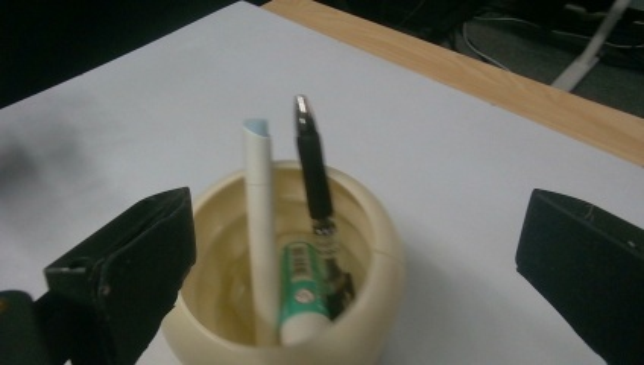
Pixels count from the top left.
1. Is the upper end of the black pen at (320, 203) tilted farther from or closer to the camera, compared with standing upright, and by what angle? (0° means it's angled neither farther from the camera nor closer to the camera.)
36° farther
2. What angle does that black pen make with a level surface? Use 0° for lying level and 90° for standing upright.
53°
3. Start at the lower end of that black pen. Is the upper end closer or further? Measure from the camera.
Closer
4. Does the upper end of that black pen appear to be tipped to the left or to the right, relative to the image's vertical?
Left
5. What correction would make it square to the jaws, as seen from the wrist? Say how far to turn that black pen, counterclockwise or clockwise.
Turn it 11° CW
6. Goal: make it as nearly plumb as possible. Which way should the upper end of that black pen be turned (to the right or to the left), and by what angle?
Turn it 7° right
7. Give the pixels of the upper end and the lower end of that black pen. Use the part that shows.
(299, 95) and (343, 316)
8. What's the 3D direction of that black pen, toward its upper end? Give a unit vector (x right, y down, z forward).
x=-0.18, y=-0.95, z=-0.26
